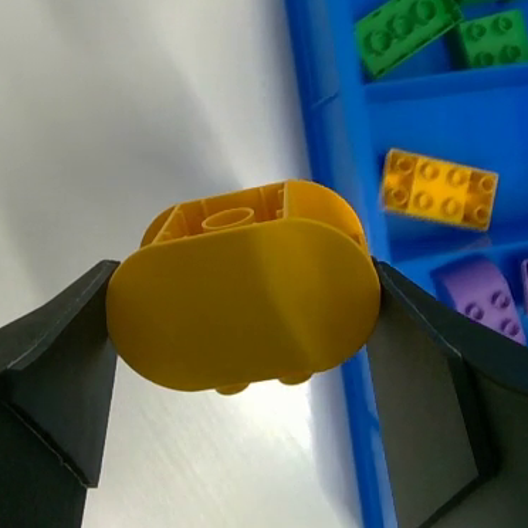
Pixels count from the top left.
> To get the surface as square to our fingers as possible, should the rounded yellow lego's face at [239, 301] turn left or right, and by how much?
turn it 4° right
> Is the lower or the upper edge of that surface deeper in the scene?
the lower edge
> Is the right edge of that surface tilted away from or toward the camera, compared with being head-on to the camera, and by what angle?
5° toward the camera
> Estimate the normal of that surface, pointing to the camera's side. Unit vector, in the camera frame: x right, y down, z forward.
[-0.04, 0.36, -0.93]
